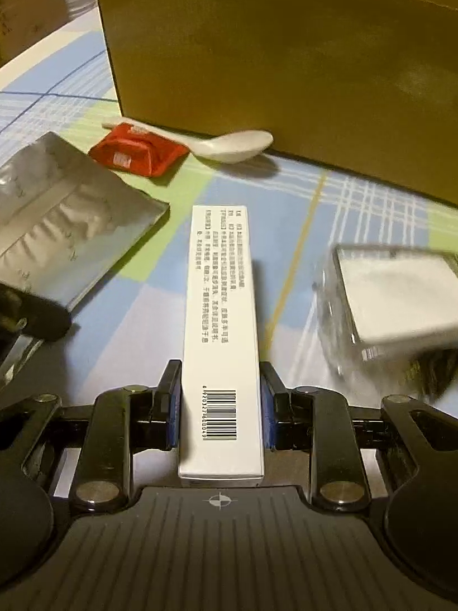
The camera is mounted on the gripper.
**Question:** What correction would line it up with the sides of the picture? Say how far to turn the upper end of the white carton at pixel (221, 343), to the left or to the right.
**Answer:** 0°.

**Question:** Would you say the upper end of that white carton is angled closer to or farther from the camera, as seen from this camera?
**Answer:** Farther.

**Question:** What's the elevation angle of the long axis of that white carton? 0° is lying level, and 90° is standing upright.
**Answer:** 3°.

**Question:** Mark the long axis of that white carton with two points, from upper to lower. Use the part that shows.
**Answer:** (221, 205) and (220, 481)

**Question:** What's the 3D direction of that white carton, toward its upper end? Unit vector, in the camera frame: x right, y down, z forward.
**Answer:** [-0.01, -0.80, 0.59]

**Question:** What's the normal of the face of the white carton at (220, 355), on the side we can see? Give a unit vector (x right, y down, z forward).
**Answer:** [0.01, -0.59, -0.81]

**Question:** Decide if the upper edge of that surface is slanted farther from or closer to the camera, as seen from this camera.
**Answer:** Farther.

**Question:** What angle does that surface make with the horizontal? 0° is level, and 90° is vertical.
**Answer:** 3°.

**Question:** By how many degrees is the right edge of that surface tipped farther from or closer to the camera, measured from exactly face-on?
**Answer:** 0°.

